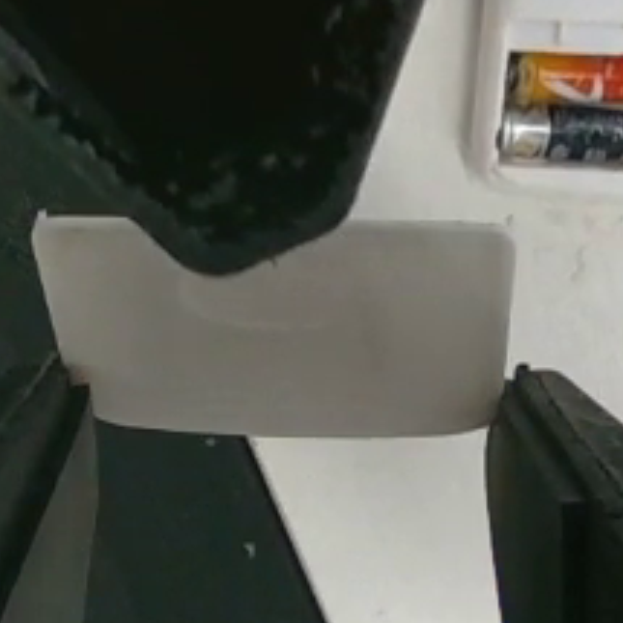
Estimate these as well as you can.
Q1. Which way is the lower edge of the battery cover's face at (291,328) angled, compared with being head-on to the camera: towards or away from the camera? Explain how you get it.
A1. Normal (right, down, forward): (0.01, 0.49, -0.87)
Result: away

